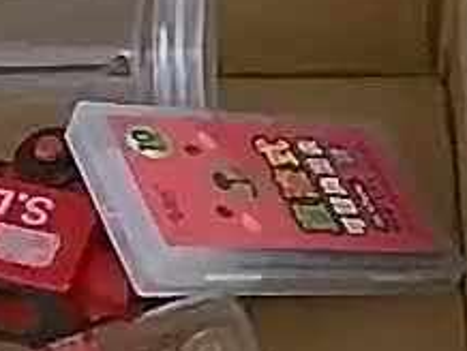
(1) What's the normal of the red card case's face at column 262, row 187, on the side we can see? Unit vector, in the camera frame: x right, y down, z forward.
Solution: (0.37, -0.74, -0.56)
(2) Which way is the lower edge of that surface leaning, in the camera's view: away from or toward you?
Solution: toward me
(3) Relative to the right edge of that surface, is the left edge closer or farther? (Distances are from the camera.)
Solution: closer
